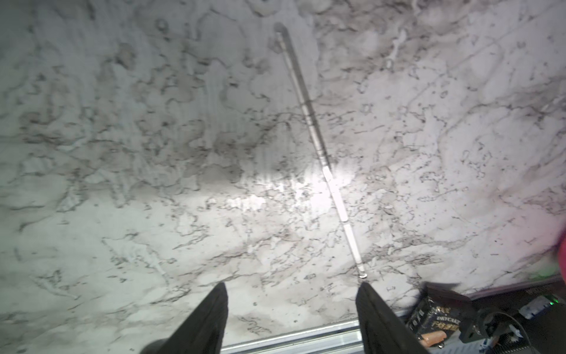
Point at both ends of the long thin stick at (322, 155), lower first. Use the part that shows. (364, 277) and (278, 22)
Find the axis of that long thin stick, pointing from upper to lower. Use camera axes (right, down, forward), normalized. [0.40, 0.82, 0.40]
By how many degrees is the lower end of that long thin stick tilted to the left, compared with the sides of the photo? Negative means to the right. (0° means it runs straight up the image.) -19
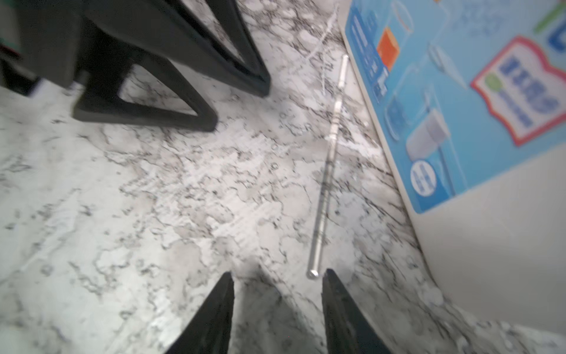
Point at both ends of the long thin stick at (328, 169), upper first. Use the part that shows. (345, 54) and (312, 279)
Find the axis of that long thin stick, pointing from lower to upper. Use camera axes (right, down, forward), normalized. [0.24, -0.86, 0.46]
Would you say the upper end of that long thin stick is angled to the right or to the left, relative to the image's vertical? Right
